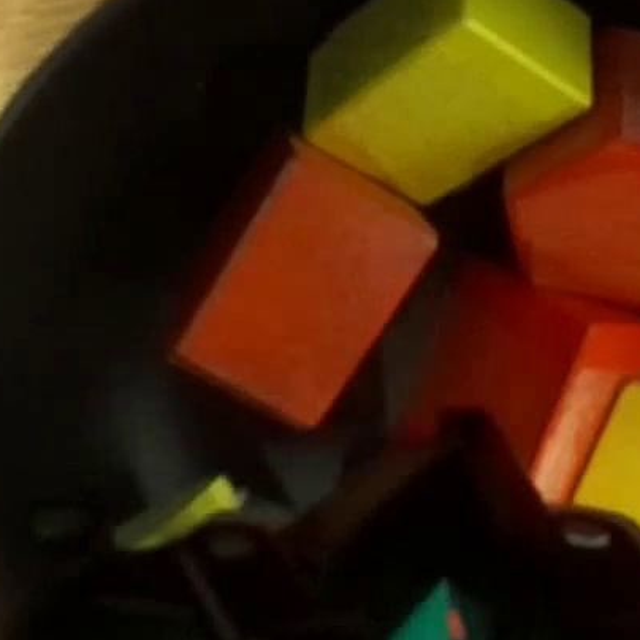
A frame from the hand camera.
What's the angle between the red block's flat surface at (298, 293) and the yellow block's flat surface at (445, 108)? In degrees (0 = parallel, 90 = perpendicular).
42 degrees
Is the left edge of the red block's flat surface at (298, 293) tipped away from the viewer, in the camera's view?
no
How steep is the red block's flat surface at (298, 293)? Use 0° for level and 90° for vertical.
2 degrees
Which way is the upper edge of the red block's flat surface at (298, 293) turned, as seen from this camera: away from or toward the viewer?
toward
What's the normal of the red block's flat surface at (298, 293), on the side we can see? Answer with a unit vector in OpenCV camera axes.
x=0.17, y=0.30, z=-0.94
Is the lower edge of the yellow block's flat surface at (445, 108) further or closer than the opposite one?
further
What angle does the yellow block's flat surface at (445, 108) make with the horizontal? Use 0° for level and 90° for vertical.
43 degrees
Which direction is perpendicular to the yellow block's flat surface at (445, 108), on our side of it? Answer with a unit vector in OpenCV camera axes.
x=-0.02, y=0.85, z=-0.53
